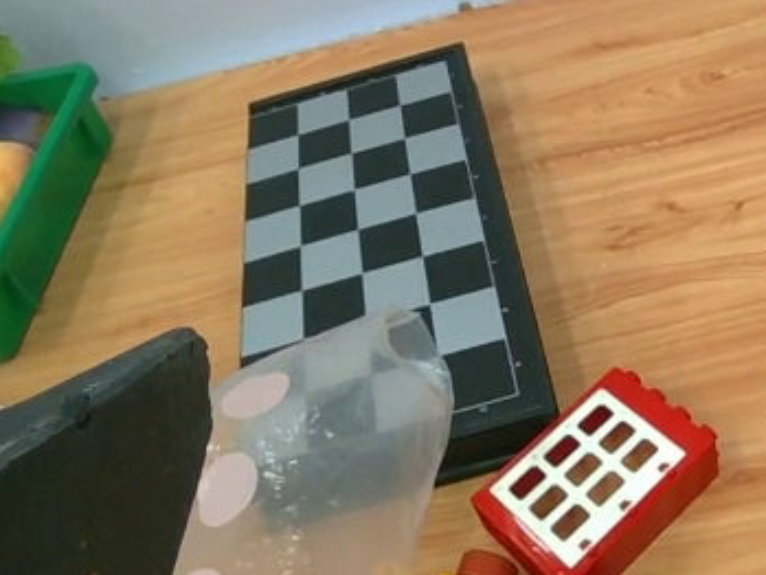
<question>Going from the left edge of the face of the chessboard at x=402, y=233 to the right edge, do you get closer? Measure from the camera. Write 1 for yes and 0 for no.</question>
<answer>1</answer>
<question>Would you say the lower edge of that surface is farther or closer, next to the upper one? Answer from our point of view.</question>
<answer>closer</answer>
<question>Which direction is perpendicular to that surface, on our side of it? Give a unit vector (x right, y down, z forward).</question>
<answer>[-0.31, -0.63, -0.72]</answer>
